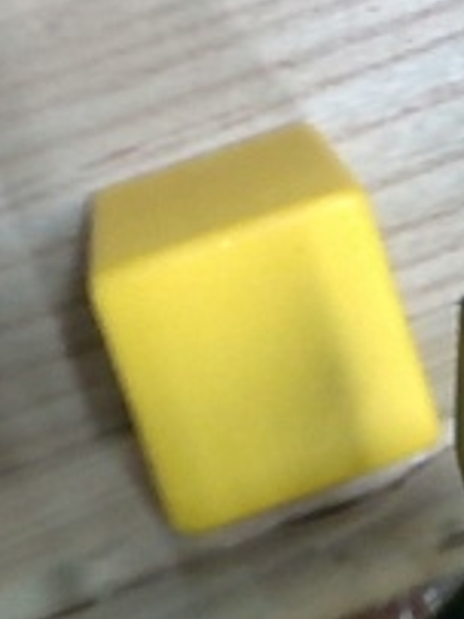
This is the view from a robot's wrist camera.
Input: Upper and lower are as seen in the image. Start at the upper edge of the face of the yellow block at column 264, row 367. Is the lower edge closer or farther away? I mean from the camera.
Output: Farther away.
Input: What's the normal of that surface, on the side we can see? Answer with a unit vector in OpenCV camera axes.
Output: x=0.08, y=0.34, z=-0.94
